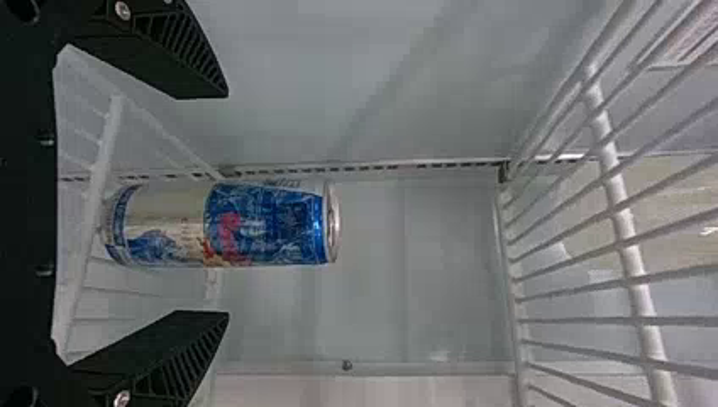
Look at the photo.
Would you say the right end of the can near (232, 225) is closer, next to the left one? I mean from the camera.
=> Yes.
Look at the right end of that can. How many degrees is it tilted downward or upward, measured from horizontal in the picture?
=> Upward by 1°.
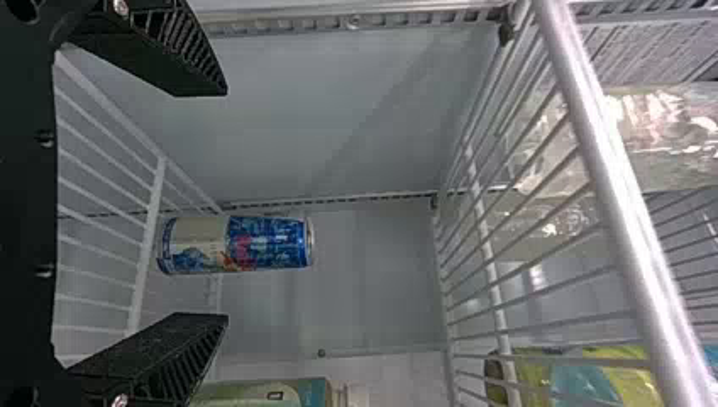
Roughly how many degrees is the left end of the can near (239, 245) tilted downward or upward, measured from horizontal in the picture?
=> Downward by 3°.
